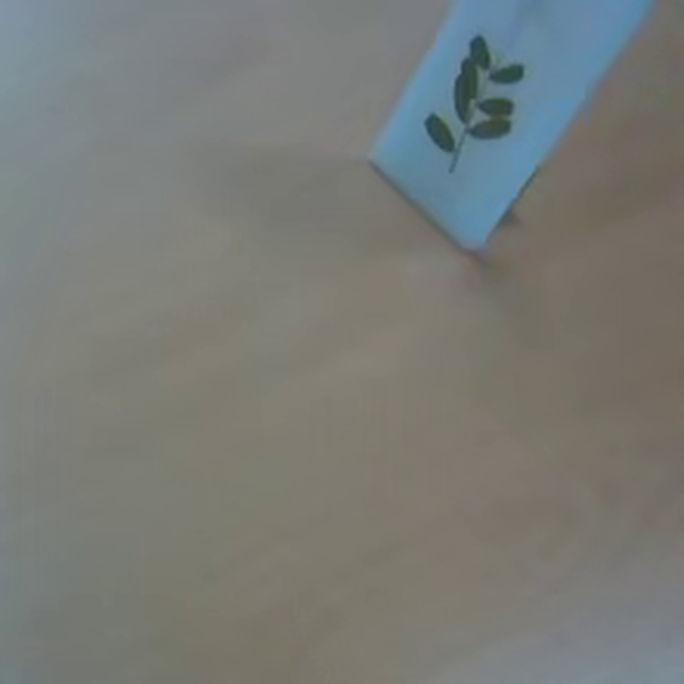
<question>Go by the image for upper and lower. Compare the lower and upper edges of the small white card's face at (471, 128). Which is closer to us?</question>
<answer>The lower edge.</answer>
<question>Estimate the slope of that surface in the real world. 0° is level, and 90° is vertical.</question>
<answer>62 degrees.</answer>
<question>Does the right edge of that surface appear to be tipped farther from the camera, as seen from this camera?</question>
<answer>No.</answer>
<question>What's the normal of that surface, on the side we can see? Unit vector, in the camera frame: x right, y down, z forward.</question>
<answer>(-0.39, -0.17, -0.91)</answer>
